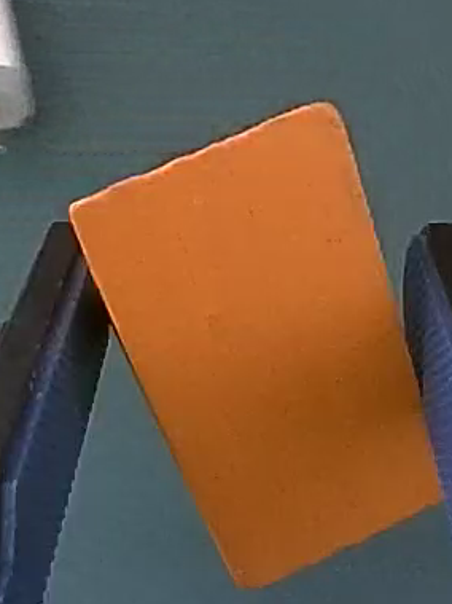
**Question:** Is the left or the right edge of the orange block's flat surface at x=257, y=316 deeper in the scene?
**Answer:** The right edge.

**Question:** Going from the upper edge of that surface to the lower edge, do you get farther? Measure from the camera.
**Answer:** Yes.

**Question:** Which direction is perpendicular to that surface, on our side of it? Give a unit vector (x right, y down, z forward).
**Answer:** (0.23, 0.36, -0.90)

